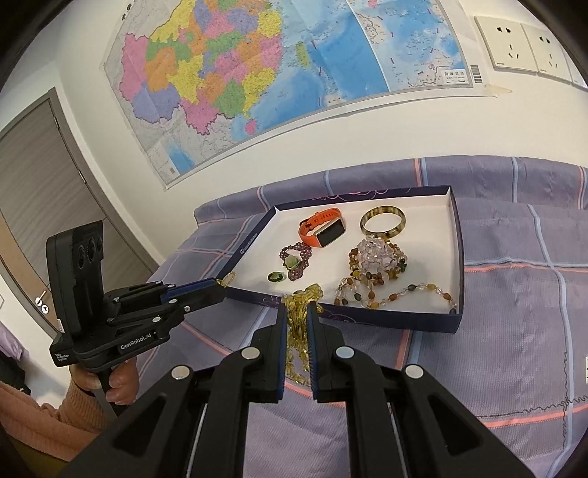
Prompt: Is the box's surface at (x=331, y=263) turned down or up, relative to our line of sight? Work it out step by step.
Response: Normal (right, down, forward): [-0.42, -0.73, -0.54]
Result: Up

